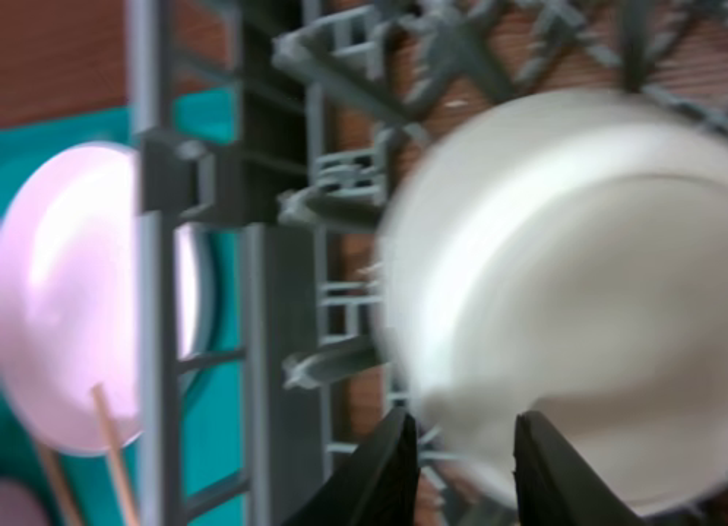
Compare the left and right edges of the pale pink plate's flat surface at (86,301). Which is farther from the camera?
Left.
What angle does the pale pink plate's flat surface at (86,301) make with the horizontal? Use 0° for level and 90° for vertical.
4°.
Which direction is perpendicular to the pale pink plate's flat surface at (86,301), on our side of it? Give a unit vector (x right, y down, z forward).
[-0.50, -0.02, -0.87]
